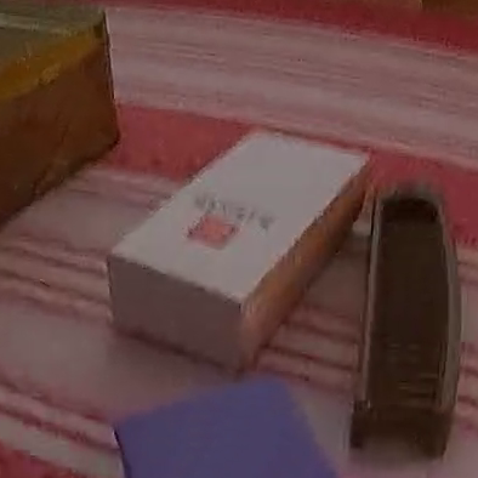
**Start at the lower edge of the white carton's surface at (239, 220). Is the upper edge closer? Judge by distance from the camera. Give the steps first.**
Normal (right, down, forward): (-0.03, -0.81, -0.59)
Result: no

